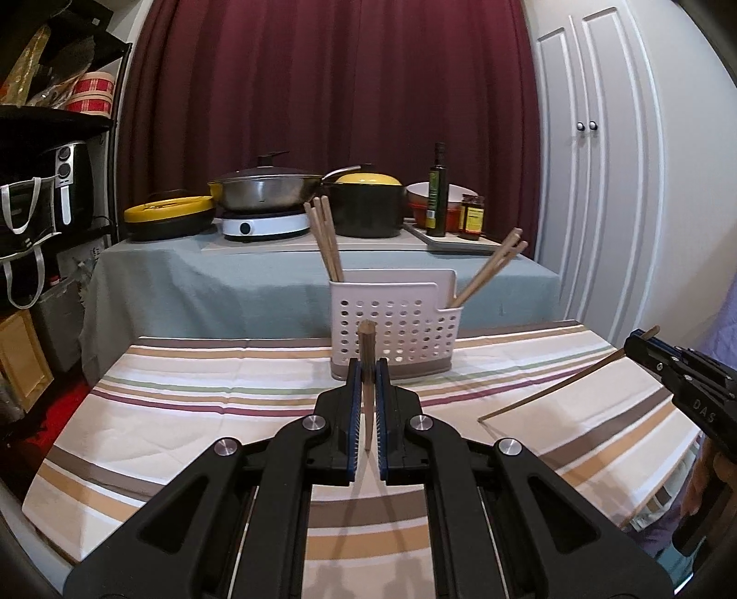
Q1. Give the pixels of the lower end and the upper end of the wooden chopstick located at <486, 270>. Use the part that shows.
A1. <451, 310> and <520, 228>

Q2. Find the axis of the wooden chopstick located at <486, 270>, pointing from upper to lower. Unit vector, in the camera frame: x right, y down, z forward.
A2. (-0.43, 0.67, 0.61)

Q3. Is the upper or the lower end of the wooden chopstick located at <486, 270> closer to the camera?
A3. upper

